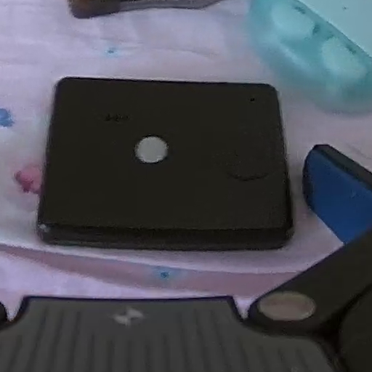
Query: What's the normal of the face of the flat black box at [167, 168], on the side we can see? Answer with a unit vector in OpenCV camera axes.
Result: (0.07, -0.42, -0.91)
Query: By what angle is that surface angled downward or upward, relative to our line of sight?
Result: Upward by 26°.
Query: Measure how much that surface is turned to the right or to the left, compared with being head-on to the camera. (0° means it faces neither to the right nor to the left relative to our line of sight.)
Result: To the right by 3°.
